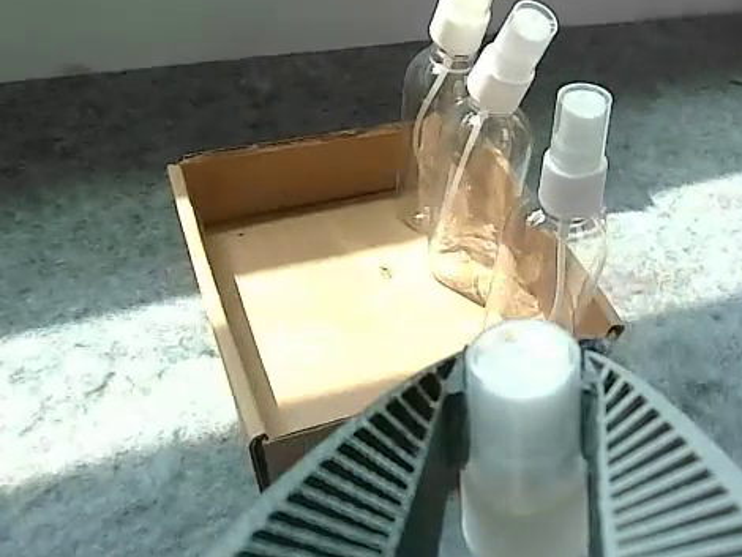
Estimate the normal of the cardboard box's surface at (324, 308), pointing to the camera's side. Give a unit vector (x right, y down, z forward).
[0.03, -0.66, -0.75]
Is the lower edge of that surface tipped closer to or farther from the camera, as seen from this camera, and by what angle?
Closer to the camera by 39 deg.
